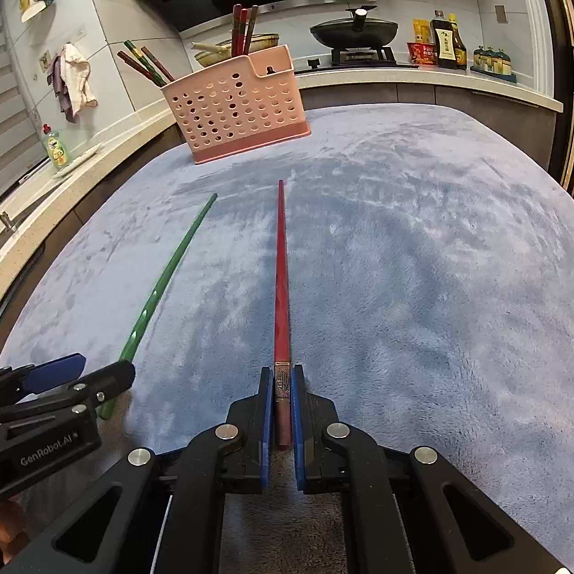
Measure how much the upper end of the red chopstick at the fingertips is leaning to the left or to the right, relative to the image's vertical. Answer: 0°
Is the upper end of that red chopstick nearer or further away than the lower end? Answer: Further away
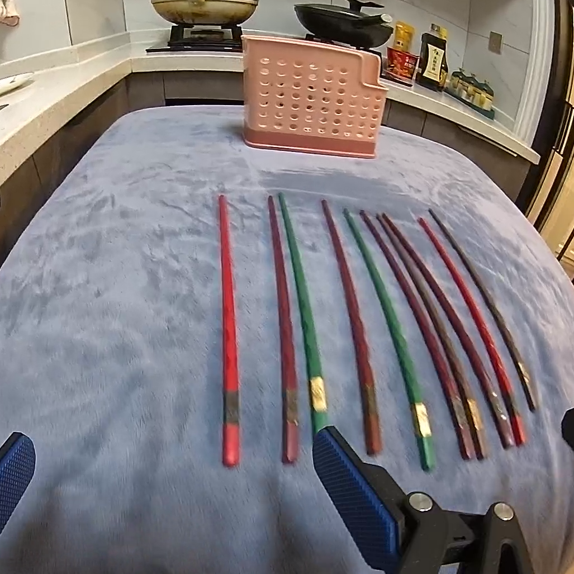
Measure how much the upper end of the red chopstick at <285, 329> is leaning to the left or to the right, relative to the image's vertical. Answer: 4° left
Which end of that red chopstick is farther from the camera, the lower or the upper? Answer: Upper
